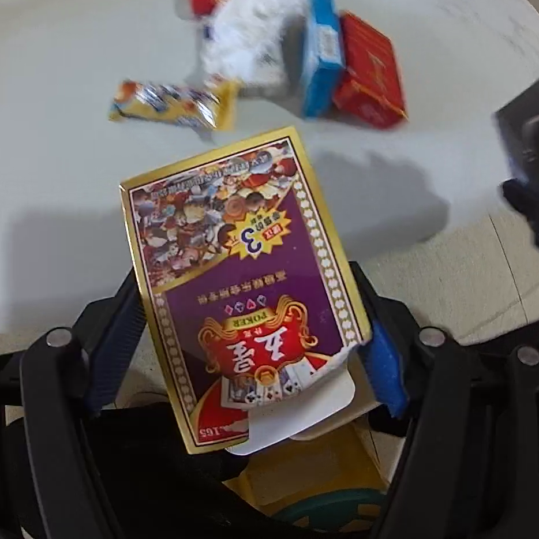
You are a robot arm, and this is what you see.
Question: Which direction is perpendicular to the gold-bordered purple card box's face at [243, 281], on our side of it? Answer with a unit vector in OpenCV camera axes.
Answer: (-0.10, -0.11, -0.99)

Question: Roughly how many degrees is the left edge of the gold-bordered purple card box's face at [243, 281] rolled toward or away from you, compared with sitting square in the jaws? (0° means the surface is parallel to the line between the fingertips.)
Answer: Away by 10 degrees

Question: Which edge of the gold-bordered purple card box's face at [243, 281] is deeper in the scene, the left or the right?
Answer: Left

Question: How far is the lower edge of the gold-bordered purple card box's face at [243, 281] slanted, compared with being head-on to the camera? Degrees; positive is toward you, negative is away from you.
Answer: 4

